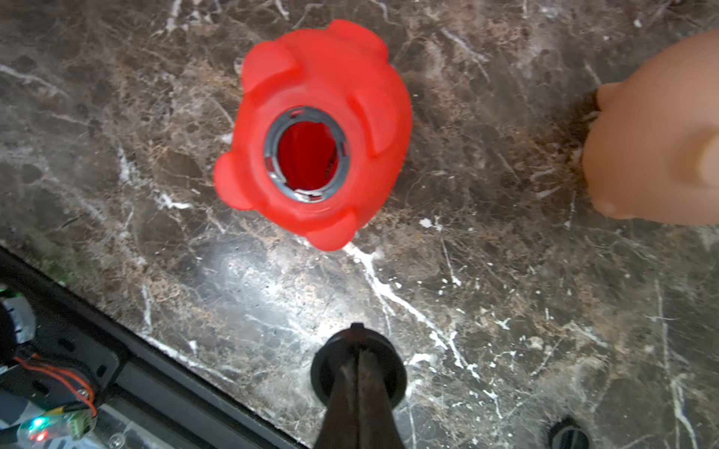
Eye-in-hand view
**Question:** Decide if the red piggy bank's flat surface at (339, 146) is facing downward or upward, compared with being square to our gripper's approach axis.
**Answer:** Up.

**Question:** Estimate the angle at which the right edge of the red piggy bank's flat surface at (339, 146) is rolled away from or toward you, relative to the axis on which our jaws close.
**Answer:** Toward by 2°.

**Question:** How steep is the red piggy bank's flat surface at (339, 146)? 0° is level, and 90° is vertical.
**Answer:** 11°.

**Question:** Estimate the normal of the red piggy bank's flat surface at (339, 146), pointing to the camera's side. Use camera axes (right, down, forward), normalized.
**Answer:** [-0.04, 0.21, -0.98]

